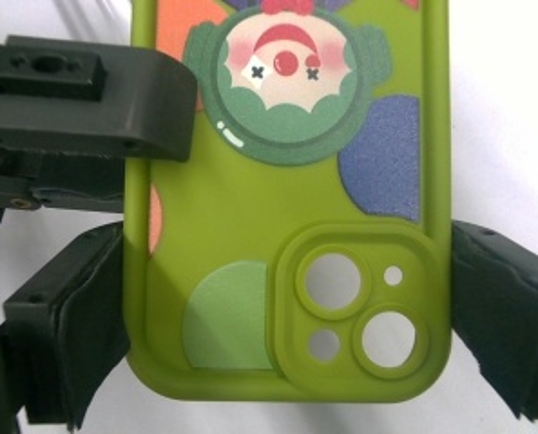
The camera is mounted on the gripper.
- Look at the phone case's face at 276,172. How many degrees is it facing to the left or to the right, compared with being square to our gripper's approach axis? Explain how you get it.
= Normal (right, down, forward): [0.04, 0.02, -1.00]
Fingers: [-0.05, -0.31, 0.95]
Result: 1 degree left
